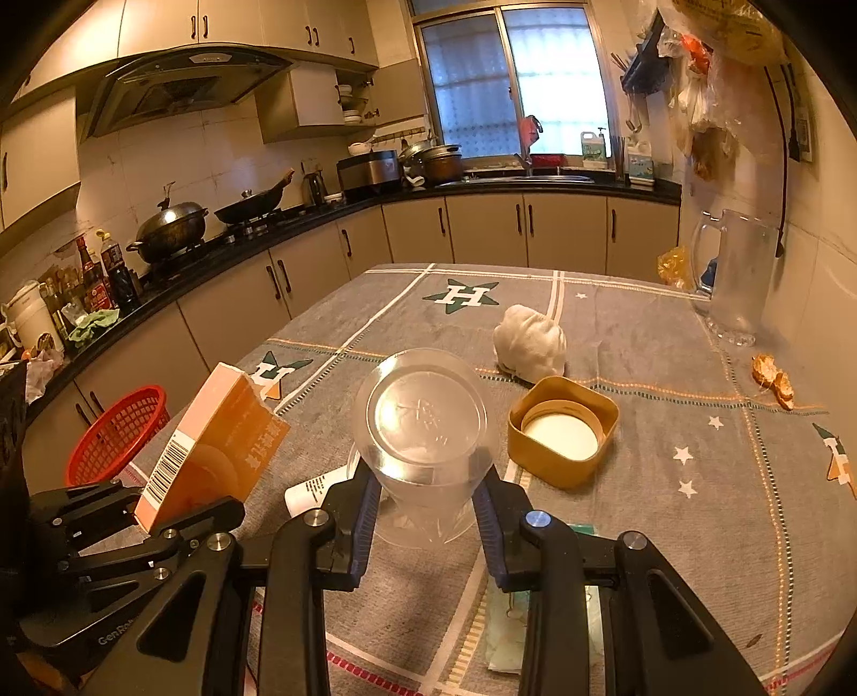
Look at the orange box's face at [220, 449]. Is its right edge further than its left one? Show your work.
Normal (right, down, forward): (0.87, 0.02, -0.49)
Result: Yep.

